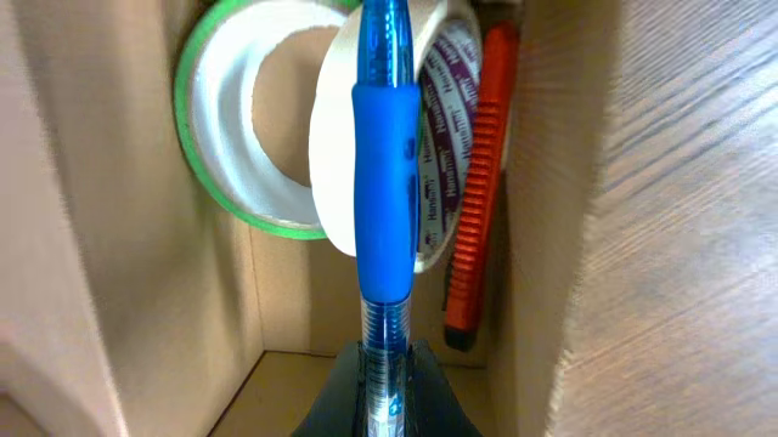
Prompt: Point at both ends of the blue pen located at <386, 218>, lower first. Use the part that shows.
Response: <382, 436> and <389, 0>

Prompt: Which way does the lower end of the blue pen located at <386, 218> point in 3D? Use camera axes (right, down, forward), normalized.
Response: x=-0.02, y=0.96, z=0.27

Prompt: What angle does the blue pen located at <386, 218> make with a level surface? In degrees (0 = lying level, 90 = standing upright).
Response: 3 degrees

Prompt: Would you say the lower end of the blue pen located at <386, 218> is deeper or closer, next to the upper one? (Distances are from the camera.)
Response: deeper

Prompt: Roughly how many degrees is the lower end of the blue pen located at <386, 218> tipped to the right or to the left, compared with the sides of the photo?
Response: to the left by 1 degree

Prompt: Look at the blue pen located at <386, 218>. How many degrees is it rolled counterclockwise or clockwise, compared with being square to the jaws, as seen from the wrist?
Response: clockwise by 1 degree

